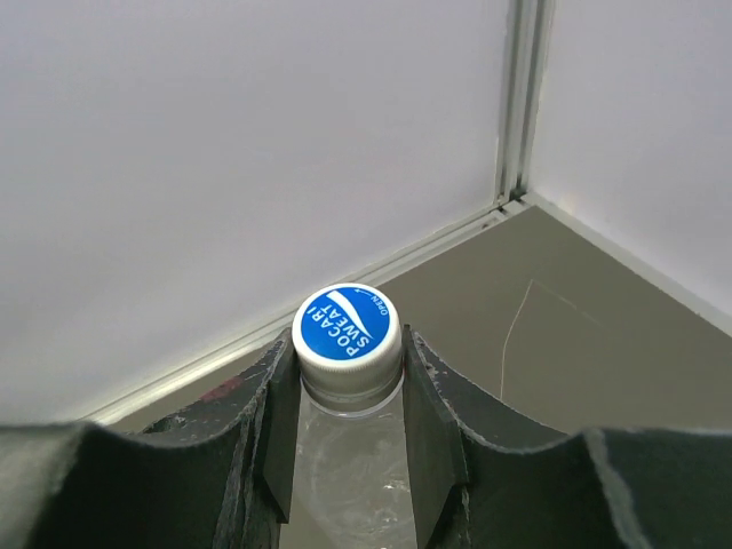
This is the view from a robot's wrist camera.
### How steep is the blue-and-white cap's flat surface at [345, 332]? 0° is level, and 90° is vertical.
6°

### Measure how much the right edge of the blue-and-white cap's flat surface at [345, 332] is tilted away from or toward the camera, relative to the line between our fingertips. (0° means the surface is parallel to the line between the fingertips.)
4° toward

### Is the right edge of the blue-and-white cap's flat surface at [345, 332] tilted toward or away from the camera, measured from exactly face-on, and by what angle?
6° toward

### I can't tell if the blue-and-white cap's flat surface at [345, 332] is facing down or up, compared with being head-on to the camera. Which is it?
up

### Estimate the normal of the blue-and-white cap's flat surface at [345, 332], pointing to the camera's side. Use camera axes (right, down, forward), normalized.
x=-0.05, y=-0.65, z=-0.76

